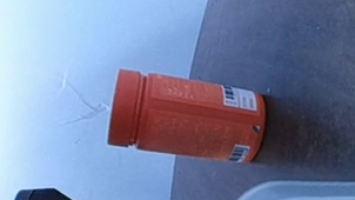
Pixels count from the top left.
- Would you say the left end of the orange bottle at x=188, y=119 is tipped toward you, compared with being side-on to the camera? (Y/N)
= Y
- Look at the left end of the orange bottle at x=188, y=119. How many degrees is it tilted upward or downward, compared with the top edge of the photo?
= 11 deg upward
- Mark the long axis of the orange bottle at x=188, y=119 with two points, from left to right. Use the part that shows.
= x=113, y=105 and x=263, y=133
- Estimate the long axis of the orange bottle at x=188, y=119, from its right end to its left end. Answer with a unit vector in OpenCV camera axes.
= x=-0.97, y=-0.20, z=-0.15
